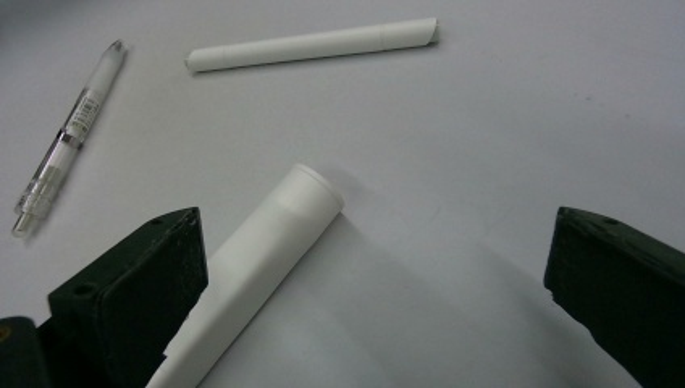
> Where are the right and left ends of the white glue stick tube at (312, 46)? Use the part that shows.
(437, 32) and (185, 62)
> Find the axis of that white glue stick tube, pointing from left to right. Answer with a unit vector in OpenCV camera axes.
(0.97, -0.01, -0.24)
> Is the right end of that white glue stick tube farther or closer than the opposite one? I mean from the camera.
closer
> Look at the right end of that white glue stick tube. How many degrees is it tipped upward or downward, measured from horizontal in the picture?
up by 7°
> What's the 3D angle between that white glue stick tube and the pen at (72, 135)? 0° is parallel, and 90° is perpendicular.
84°
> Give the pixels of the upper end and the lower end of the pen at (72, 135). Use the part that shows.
(121, 41) and (18, 237)
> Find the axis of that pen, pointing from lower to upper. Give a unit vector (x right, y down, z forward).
(0.00, -0.85, 0.52)
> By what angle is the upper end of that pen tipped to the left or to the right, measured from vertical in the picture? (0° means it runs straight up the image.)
right by 28°
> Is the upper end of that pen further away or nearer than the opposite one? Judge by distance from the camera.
further away
